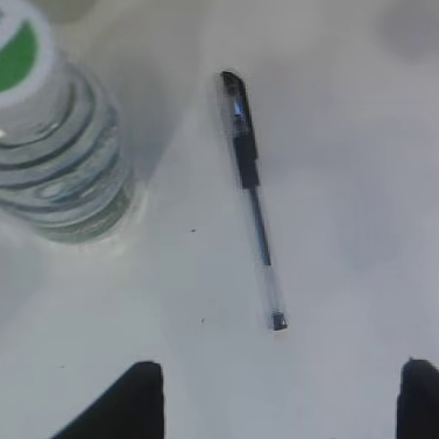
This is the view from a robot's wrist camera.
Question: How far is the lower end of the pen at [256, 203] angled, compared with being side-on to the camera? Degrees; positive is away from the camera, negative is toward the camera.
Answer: -6

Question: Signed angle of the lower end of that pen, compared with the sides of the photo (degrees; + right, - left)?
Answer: 10

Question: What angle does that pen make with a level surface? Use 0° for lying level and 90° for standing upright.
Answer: 2 degrees

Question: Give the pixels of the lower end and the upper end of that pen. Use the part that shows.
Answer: [279, 330] and [231, 70]

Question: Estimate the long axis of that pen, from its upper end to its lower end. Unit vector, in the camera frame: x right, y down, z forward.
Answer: (0.18, 0.98, -0.08)

